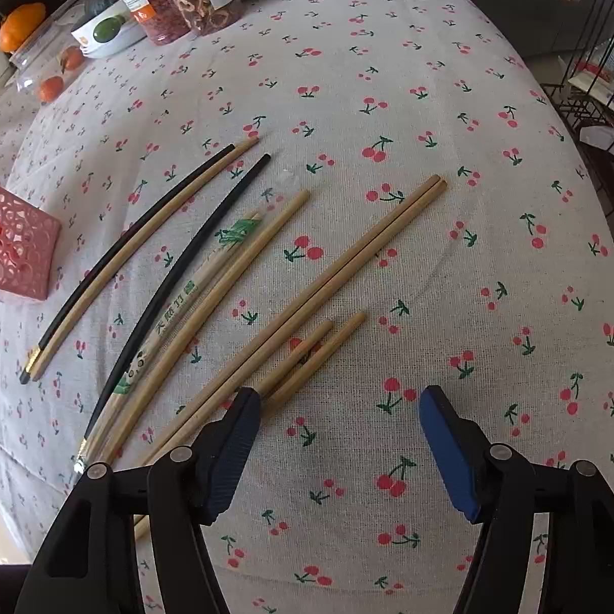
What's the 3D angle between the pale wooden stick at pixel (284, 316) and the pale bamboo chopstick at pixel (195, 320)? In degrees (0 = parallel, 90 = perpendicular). 6°
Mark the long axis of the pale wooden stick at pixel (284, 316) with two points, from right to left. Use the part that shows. (439, 176) and (139, 463)
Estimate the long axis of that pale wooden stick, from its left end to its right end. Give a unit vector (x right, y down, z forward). (0.73, -0.69, 0.00)
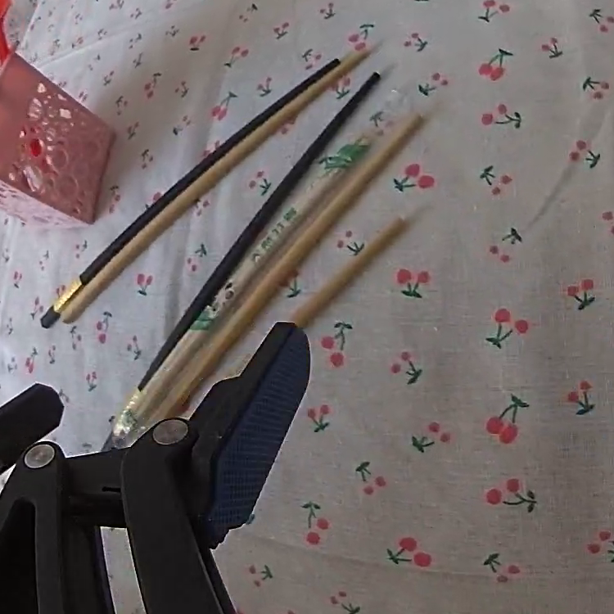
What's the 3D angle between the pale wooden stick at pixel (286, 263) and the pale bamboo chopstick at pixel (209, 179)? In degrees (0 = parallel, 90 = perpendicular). 12°
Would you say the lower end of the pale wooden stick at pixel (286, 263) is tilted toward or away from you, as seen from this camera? Away
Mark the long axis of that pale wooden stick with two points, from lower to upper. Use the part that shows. (163, 417) and (419, 114)
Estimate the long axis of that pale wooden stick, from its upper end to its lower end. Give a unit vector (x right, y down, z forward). (-0.64, 0.74, 0.20)
